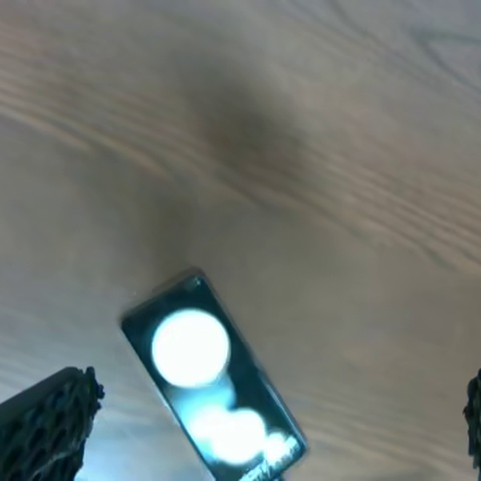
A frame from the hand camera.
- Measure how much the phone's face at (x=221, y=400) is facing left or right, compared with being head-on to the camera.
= 9 degrees right
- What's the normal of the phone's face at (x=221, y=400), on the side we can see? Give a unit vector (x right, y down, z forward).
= [0.20, -0.19, -0.96]
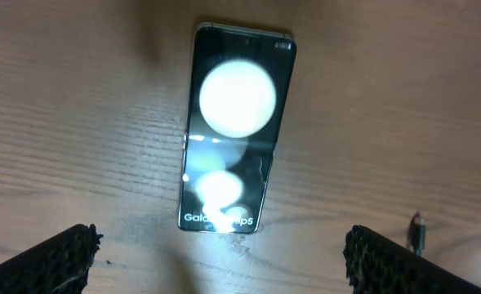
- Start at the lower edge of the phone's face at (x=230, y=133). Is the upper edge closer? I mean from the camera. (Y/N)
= Y
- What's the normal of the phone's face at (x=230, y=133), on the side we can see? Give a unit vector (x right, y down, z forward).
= [0.16, 0.36, -0.92]
